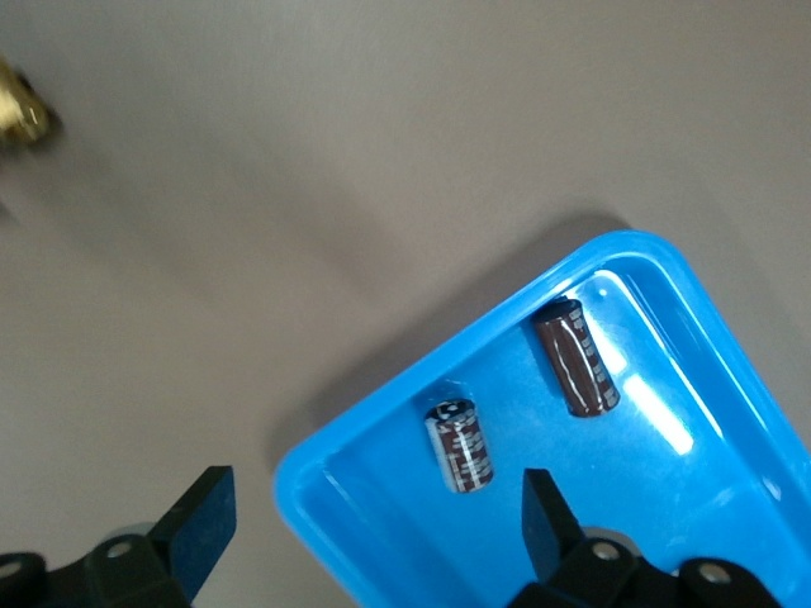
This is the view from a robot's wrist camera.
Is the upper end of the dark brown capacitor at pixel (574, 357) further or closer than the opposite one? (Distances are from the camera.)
closer
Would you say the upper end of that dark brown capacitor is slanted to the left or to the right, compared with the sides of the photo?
left
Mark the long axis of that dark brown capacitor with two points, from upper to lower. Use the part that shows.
(551, 302) and (598, 414)
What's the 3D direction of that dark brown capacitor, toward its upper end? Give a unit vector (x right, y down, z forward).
(-0.43, -0.88, -0.21)
